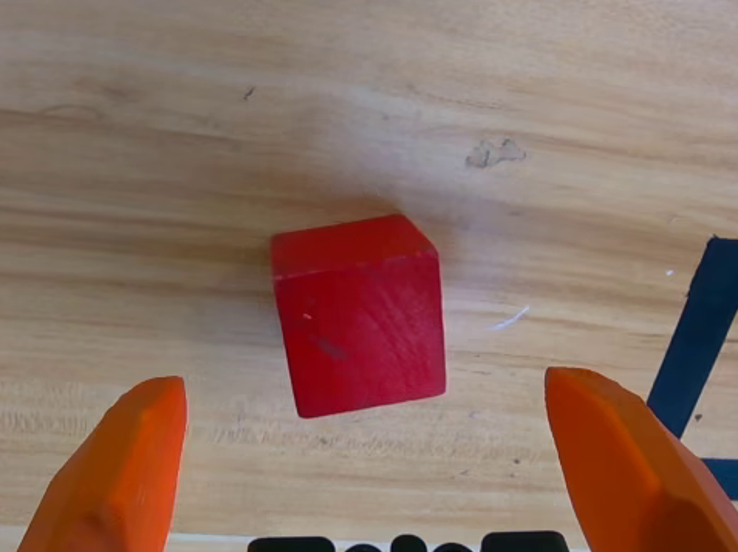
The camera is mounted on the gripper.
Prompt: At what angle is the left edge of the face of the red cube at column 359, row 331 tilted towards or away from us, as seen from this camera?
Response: towards by 9 degrees

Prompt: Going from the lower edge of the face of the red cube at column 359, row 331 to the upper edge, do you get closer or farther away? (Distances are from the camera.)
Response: closer

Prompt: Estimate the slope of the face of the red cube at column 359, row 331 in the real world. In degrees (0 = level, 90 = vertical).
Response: 1 degree

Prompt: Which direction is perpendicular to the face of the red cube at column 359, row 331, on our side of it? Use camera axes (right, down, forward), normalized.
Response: (0.16, 0.31, -0.94)

